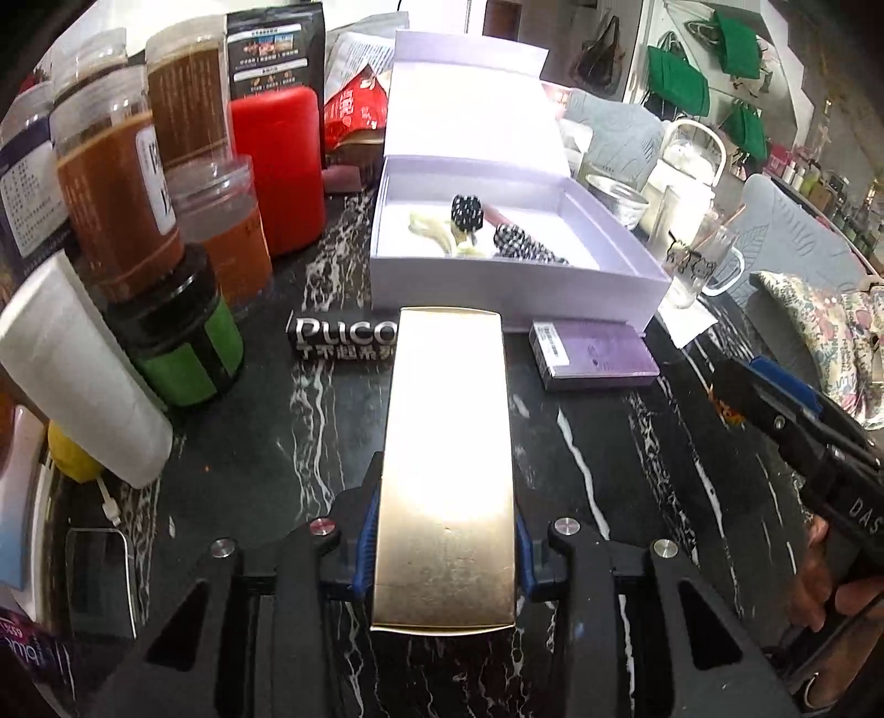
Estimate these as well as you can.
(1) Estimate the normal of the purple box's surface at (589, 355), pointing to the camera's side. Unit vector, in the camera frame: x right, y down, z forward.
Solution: (0.08, -0.64, -0.76)
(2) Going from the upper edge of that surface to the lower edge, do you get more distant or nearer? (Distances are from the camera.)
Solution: nearer
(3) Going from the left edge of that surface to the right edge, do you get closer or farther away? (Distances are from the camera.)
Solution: farther away
